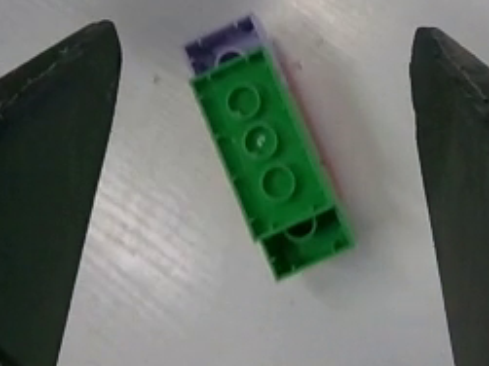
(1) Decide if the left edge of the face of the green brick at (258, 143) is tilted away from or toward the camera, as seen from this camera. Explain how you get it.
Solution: Normal (right, down, forward): [-0.18, 0.05, -0.98]
Result: away
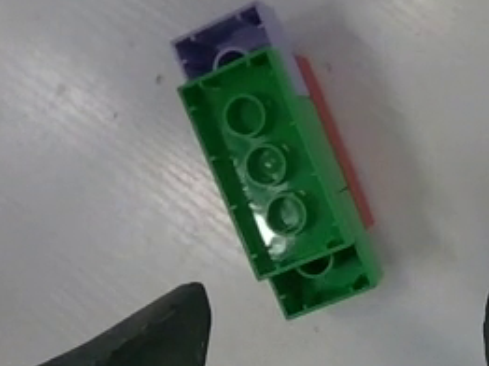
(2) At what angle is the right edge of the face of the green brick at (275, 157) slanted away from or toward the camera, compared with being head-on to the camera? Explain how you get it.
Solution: Normal (right, down, forward): [-0.32, 0.08, -0.94]
Result: 16° toward
